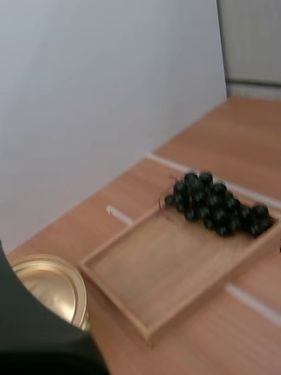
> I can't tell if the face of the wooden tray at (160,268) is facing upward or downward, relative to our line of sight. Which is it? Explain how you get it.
Normal (right, down, forward): [-0.20, -0.75, -0.63]
Result: Upward.
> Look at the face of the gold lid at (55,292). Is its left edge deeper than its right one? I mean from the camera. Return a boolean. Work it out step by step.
Normal (right, down, forward): [-0.13, -0.82, -0.56]
Result: True
